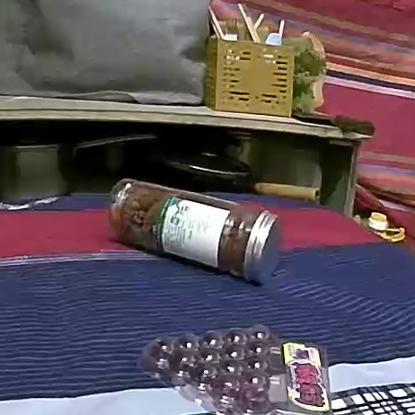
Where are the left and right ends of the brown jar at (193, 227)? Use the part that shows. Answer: (107, 204) and (278, 252)
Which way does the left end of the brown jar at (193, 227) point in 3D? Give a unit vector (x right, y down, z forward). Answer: (-0.88, -0.21, 0.42)
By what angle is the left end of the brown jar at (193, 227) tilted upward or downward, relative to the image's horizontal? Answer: 15° upward
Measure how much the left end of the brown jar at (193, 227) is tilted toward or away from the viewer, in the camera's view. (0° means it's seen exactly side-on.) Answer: 26° away from the viewer
